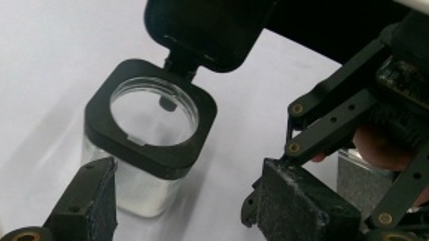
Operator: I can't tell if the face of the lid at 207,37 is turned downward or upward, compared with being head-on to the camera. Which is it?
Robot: downward
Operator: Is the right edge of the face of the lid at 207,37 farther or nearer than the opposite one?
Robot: nearer
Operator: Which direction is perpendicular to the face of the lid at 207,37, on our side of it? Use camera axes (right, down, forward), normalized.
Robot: x=-0.23, y=0.55, z=-0.80
